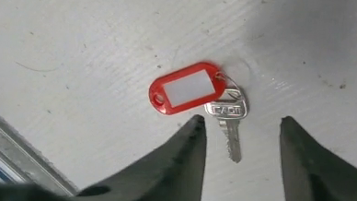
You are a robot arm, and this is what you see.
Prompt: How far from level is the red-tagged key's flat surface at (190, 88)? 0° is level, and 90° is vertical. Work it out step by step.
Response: Normal (right, down, forward): x=-0.39, y=0.46, z=-0.79
Up: x=-0.38, y=0.53, z=-0.76
Result: 4°

